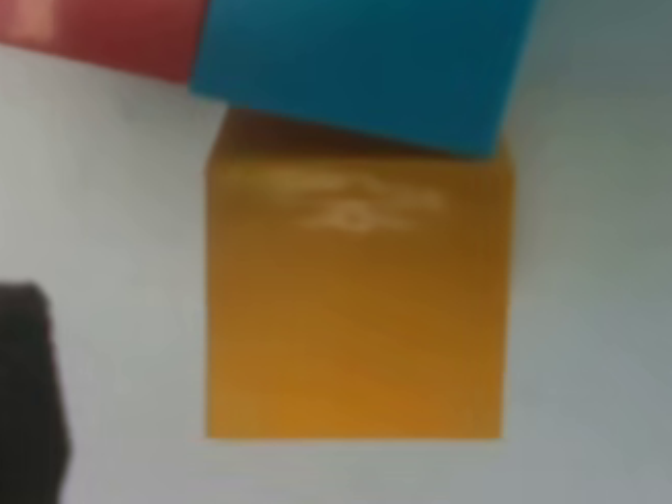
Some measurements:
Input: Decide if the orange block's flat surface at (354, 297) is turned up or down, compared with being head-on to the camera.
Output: down
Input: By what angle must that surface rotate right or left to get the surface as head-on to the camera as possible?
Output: turn it 2° right
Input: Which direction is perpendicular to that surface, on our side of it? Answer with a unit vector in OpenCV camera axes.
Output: [-0.04, 0.39, -0.92]
